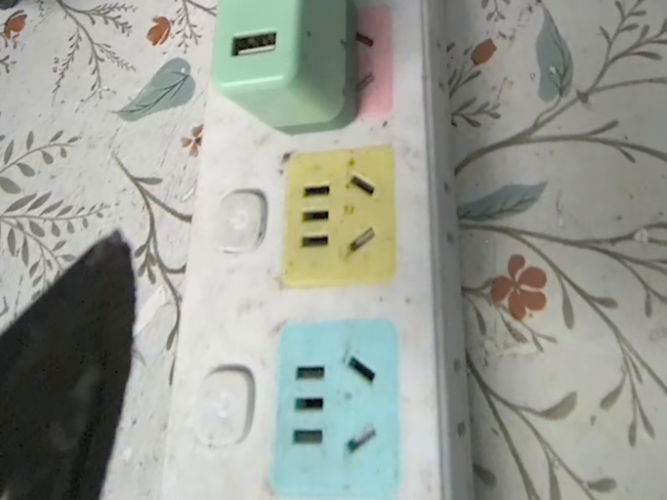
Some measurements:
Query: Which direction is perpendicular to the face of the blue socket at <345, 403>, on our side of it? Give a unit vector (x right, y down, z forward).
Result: x=-0.36, y=-0.08, z=-0.93
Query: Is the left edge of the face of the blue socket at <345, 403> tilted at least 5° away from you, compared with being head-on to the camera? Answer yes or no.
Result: yes
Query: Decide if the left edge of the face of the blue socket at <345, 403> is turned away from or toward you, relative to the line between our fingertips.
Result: away from me
